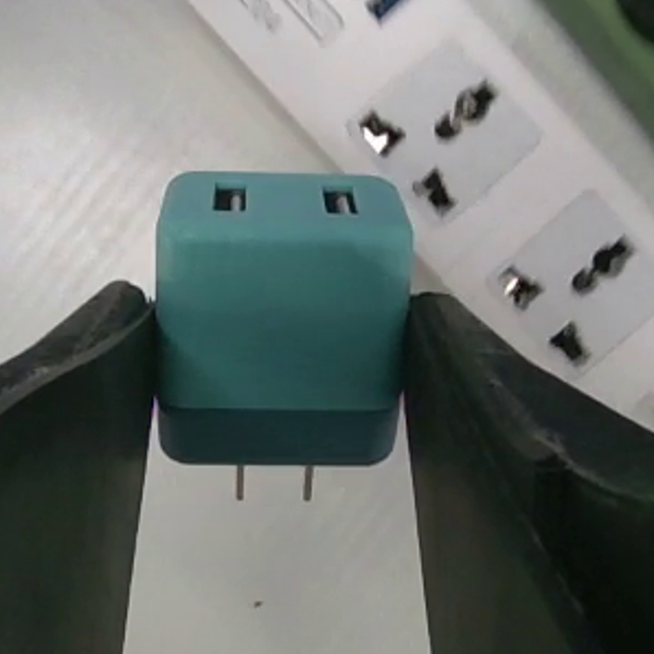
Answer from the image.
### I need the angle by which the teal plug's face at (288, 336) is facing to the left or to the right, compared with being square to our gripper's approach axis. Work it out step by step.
Normal (right, down, forward): (0.08, 0.48, -0.87)
Fingers: (-0.02, -0.85, 0.53)
Result: to the right by 3°

